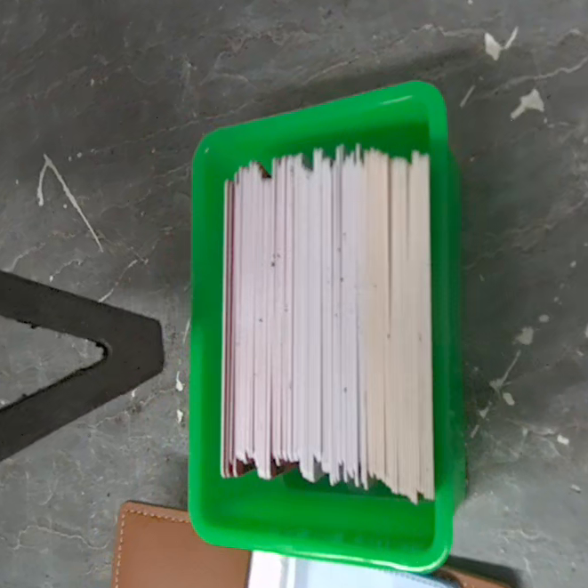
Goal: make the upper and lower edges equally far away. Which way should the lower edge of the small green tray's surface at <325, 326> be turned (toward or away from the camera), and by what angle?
Turn it away from the camera by 6 degrees.
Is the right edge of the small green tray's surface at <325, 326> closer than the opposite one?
Yep.
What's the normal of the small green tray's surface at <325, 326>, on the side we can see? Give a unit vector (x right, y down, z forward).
x=-0.58, y=-0.12, z=-0.80
